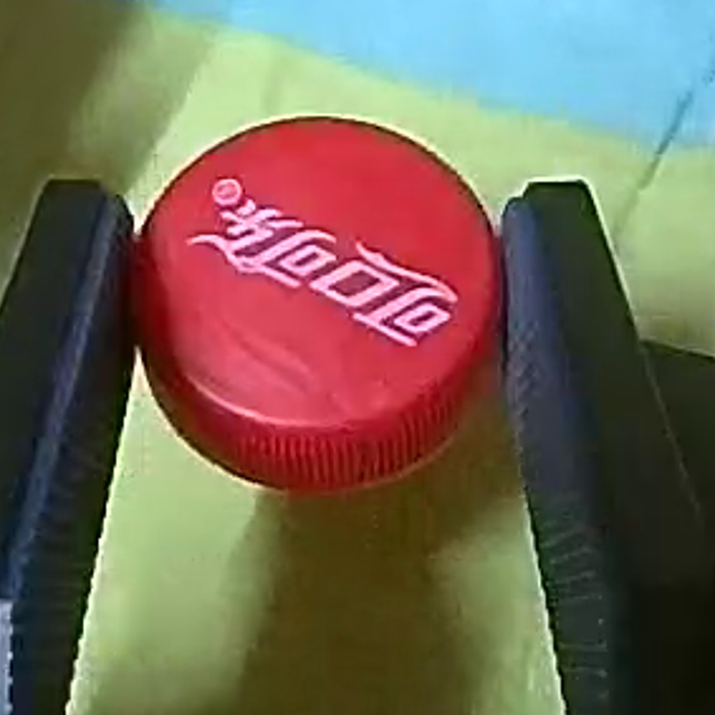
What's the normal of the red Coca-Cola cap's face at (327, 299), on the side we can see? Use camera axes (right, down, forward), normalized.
[0.04, -0.38, -0.93]

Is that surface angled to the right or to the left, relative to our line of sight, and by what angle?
Right by 1°

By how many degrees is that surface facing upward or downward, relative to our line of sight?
Up by 24°

